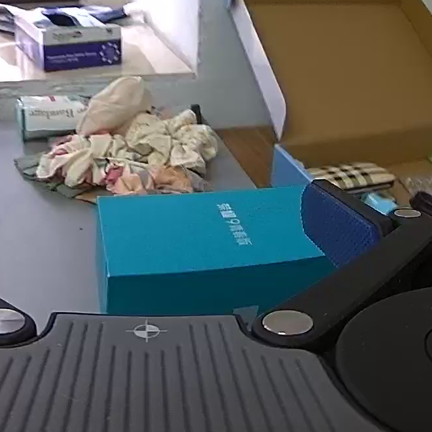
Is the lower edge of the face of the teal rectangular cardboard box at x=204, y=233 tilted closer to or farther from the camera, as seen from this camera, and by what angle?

Closer to the camera by 56°.

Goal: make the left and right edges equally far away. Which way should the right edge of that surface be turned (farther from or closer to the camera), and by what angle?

Turn it closer to the camera by 7°.

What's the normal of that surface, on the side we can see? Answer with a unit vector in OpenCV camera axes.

x=0.07, y=-0.85, z=-0.52

